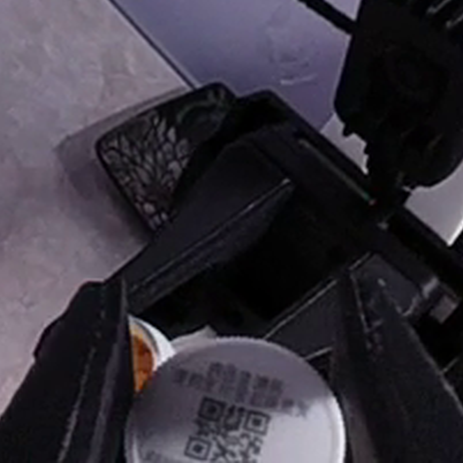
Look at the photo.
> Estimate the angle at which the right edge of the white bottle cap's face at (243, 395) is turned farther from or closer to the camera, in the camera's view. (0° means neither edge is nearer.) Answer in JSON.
{"direction": "farther", "degrees": 3}
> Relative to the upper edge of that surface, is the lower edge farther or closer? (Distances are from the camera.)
Closer
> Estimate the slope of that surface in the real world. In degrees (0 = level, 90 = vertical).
38 degrees
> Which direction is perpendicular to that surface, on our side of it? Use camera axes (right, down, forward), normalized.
[0.04, -0.44, -0.90]
